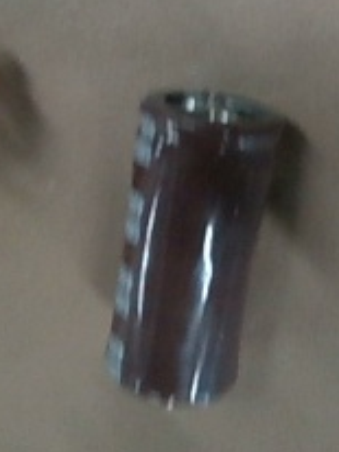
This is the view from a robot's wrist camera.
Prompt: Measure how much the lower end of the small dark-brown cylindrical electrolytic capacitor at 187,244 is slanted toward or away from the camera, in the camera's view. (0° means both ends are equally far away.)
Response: 22 deg away from the camera

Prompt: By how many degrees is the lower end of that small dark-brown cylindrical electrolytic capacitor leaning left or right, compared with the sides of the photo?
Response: 8 deg left

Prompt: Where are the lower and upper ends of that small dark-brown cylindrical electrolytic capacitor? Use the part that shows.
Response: 165,404 and 208,91

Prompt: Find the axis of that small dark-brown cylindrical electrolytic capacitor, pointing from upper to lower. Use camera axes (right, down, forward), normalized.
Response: (-0.12, 0.93, 0.35)

